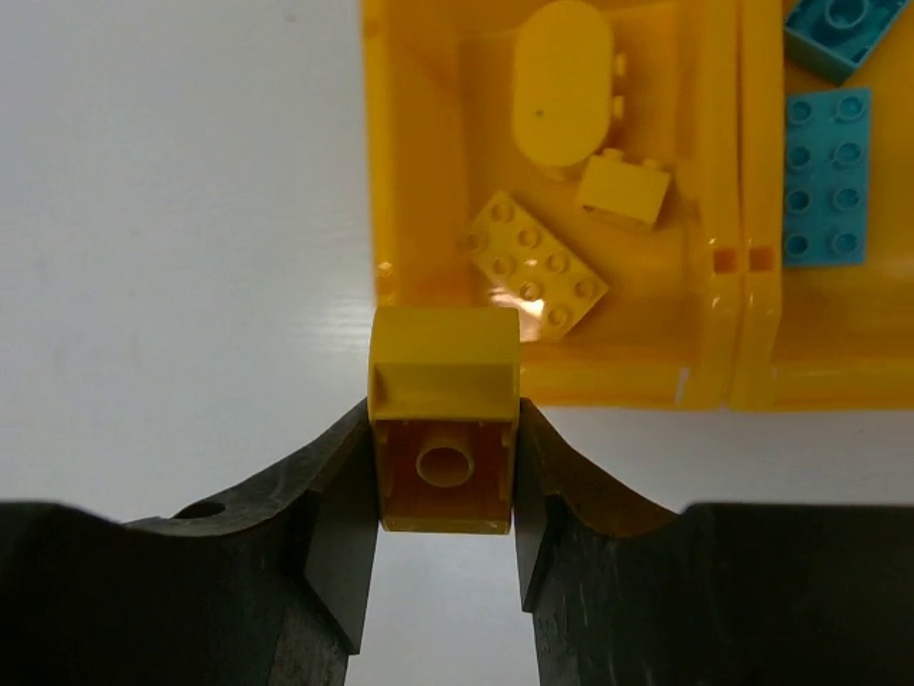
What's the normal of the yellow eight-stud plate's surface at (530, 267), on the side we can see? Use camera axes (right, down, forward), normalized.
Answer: (-0.25, 0.06, -0.97)
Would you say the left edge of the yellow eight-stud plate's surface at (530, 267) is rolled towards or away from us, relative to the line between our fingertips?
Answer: Away from us.
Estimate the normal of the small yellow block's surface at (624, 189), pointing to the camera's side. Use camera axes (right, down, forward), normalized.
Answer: (-0.35, 0.08, -0.93)
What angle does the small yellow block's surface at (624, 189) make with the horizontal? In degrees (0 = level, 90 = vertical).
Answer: 3°.
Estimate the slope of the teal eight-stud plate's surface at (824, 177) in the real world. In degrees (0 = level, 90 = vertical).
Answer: 2°.
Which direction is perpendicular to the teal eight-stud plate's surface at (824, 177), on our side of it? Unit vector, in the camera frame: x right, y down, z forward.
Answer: (-0.27, 0.11, -0.95)
